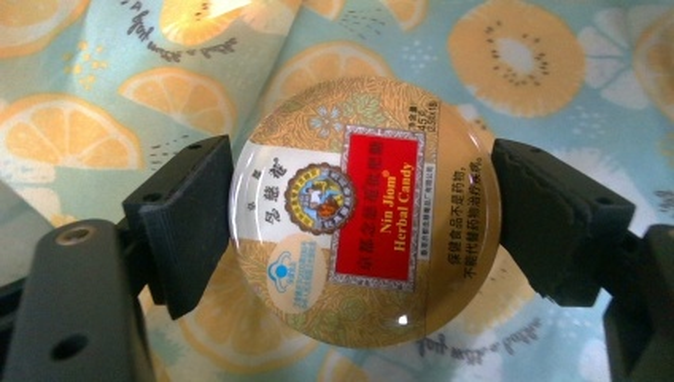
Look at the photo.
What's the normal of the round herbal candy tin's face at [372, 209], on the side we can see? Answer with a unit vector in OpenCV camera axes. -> x=-0.05, y=-0.09, z=-0.99
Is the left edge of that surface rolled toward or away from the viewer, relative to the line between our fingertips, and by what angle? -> away from the viewer by 3 degrees
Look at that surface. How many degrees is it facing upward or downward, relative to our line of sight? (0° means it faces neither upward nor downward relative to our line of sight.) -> upward by 2 degrees
